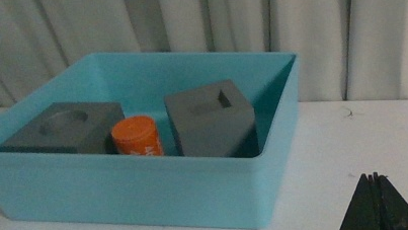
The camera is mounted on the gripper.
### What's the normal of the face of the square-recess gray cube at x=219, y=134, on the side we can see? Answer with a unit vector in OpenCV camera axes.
x=0.24, y=0.49, z=-0.84

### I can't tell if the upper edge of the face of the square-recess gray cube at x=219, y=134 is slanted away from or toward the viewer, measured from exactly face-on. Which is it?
toward

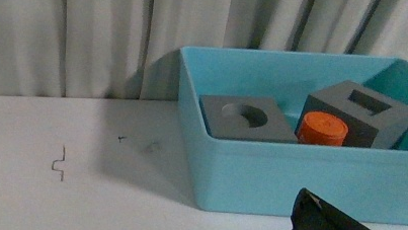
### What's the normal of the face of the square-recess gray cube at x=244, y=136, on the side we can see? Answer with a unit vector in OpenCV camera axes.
x=0.17, y=-0.81, z=-0.56

